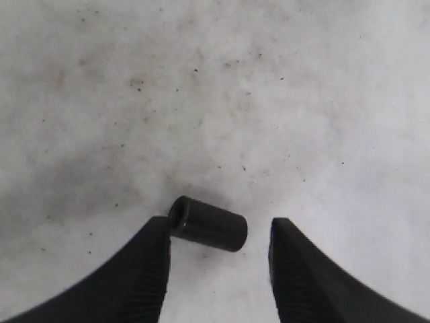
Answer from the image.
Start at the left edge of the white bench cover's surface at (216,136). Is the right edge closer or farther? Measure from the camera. Farther.
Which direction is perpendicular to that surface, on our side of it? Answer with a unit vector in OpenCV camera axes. [0.50, 0.04, -0.86]
